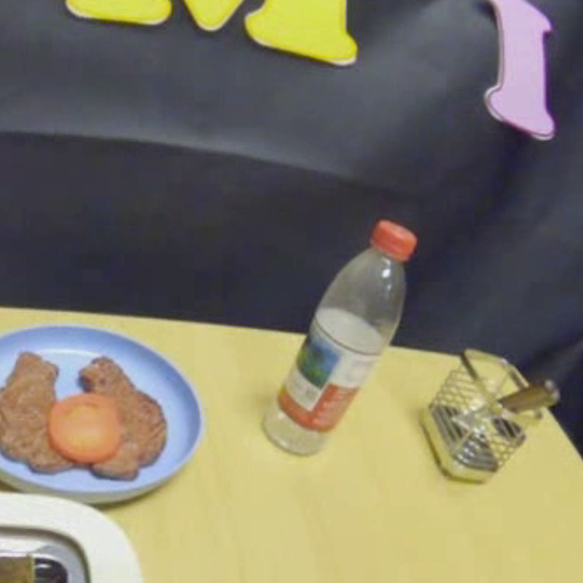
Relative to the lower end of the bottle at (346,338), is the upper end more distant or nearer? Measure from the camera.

nearer

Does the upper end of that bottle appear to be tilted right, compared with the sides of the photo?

yes

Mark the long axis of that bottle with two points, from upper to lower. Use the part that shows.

(395,224) and (285,449)

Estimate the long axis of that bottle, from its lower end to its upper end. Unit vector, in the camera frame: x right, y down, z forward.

x=0.35, y=-0.89, z=-0.28

